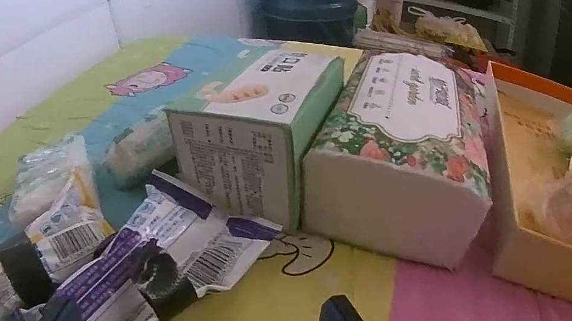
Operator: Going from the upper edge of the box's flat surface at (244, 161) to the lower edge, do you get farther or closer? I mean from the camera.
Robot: farther
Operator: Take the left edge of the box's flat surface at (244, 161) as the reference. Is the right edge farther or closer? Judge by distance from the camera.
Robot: closer
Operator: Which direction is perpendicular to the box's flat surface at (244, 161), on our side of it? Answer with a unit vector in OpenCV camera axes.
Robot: x=-0.34, y=0.54, z=-0.77
